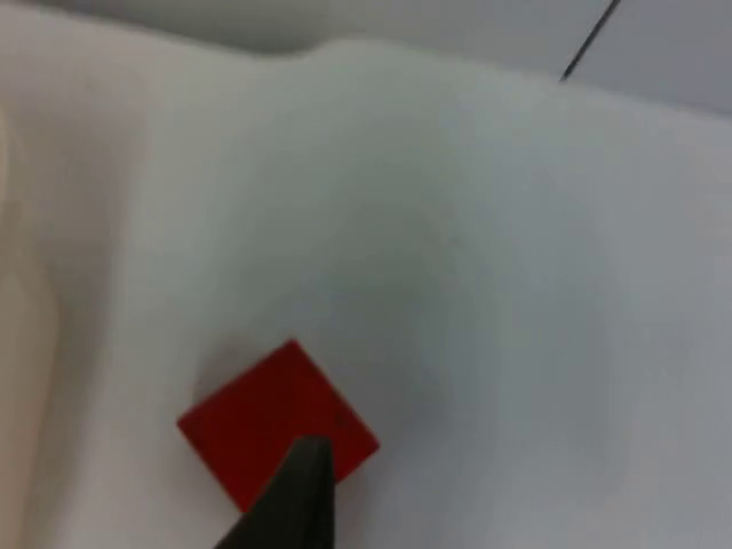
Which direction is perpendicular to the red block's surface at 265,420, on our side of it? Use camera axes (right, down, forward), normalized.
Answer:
(0.18, -0.44, -0.88)
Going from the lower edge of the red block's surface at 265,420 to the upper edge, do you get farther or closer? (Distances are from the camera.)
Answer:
farther
